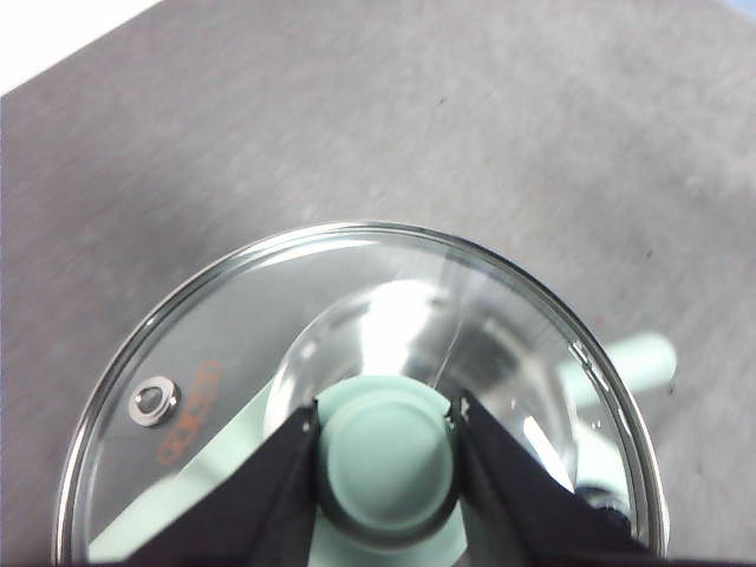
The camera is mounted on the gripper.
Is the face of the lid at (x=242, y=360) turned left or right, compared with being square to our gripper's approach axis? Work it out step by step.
Normal (right, down, forward): x=0.23, y=-0.33, z=-0.92
Fingers: x=0.02, y=-0.35, z=0.94
Result: Right
